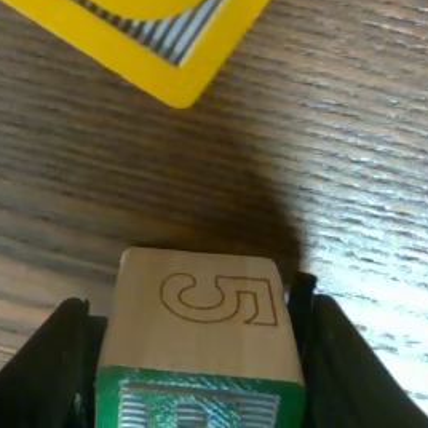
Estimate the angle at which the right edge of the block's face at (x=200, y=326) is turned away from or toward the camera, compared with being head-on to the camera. 6° away from the camera.
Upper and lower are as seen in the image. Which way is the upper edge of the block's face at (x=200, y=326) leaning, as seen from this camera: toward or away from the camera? Away from the camera.
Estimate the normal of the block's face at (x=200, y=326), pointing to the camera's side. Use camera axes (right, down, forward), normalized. [0.08, -0.84, -0.53]
